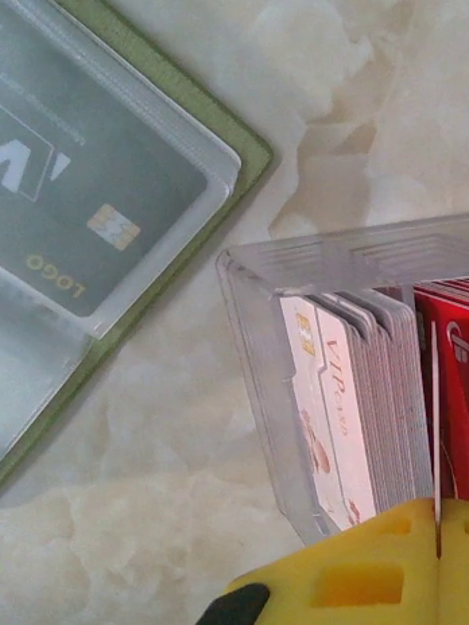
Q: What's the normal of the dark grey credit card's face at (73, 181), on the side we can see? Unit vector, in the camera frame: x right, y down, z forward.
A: (-0.04, 0.28, -0.96)
